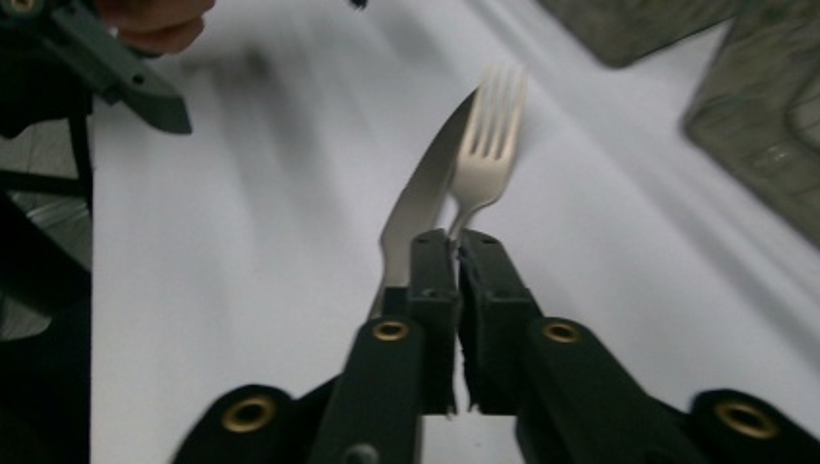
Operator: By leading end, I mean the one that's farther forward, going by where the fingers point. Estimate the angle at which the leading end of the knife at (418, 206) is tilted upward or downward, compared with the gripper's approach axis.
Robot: 46° up
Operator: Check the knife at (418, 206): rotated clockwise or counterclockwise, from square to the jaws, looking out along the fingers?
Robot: CW
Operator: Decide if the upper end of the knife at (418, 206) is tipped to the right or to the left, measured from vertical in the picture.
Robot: right
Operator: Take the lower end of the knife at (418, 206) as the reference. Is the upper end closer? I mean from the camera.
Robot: no
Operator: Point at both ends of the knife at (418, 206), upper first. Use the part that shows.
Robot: (468, 91) and (370, 317)
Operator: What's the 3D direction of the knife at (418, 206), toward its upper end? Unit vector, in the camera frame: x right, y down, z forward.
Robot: [0.36, -0.84, 0.41]
